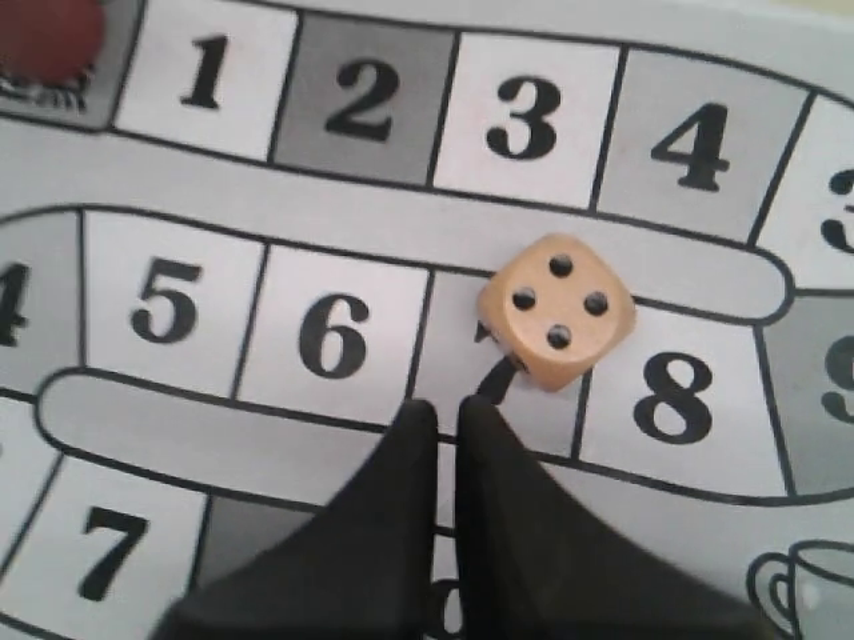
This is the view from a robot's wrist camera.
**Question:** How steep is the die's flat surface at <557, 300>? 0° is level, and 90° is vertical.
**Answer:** 2°

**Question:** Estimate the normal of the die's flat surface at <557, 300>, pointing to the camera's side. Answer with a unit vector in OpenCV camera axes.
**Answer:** (-0.10, -0.10, -0.99)

